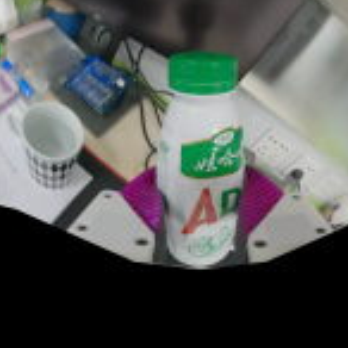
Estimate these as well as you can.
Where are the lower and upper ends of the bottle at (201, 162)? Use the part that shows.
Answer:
(198, 265) and (205, 54)
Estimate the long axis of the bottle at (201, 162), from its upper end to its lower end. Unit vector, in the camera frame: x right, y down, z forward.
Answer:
[0.01, 0.87, 0.49]
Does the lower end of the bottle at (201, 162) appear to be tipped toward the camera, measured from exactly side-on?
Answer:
No
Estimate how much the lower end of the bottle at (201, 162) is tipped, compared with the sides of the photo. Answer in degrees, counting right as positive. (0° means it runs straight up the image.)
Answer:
-2
